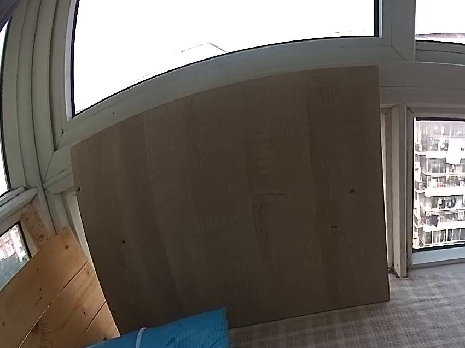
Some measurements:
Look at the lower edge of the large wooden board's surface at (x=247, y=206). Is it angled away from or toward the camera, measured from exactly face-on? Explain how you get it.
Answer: Normal (right, down, forward): (-0.23, 0.10, -0.97)
Result: Away from the camera
